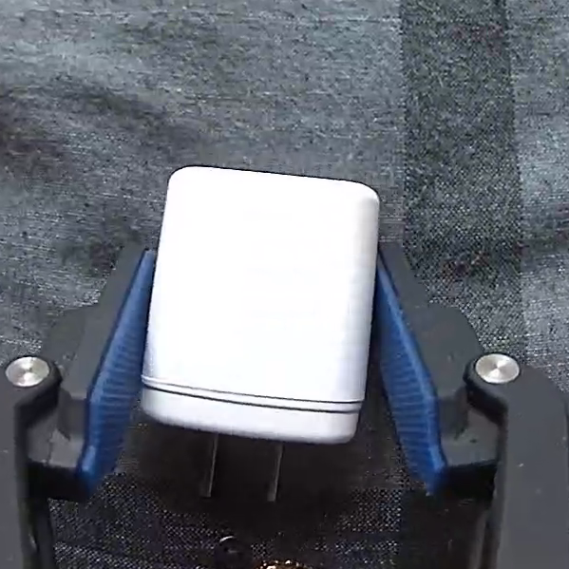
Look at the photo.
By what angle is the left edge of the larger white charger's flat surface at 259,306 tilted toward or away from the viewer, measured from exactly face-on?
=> 3 degrees away from the viewer.
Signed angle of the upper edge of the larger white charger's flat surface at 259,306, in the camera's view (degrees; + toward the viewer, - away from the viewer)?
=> -1
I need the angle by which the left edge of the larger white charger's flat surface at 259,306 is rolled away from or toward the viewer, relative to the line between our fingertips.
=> 3 degrees away from the viewer.
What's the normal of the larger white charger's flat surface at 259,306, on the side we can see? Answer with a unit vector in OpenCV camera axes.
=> (-0.02, -0.05, -1.00)
